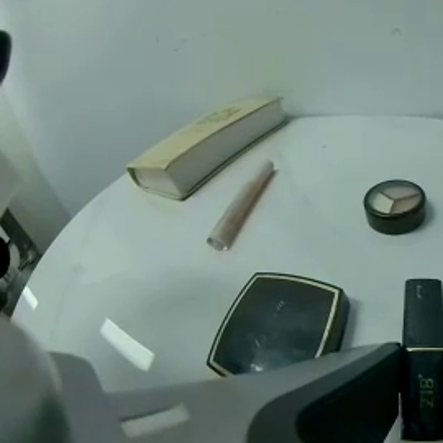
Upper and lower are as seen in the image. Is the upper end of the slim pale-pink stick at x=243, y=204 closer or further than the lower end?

further

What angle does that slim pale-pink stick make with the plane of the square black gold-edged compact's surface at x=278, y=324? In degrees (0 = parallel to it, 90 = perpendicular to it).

1°

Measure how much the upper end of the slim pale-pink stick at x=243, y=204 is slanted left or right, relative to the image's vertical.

34° right

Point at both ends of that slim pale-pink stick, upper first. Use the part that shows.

x=273, y=163 and x=214, y=249

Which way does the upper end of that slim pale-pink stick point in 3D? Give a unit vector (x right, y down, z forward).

x=0.46, y=-0.68, z=0.58

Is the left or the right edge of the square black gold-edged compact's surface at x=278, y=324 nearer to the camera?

the right edge

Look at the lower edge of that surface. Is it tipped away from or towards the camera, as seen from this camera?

towards the camera

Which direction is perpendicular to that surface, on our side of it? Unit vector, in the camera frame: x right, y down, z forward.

x=-0.49, y=-0.72, z=-0.50

